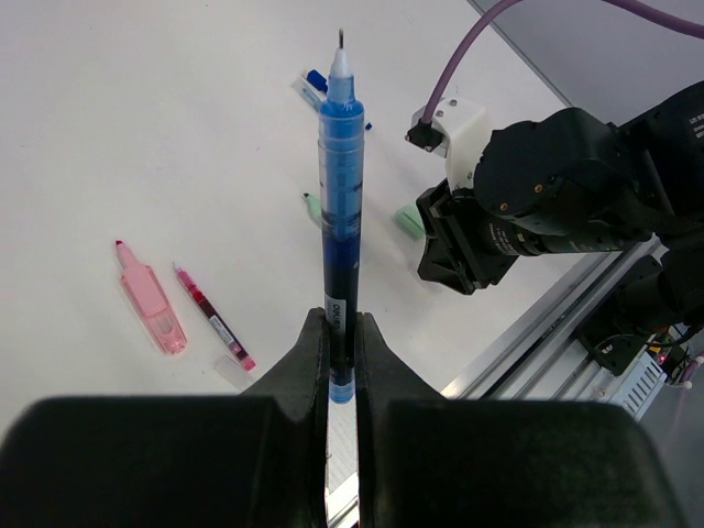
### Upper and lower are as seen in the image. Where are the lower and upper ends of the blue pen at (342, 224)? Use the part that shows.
(341, 403) and (343, 30)

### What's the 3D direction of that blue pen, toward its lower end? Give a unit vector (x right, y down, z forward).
x=-0.02, y=0.74, z=0.67

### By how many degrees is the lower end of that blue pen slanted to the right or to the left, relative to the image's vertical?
0°

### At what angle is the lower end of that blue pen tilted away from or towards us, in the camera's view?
45° away

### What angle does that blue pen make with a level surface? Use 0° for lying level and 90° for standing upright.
62°

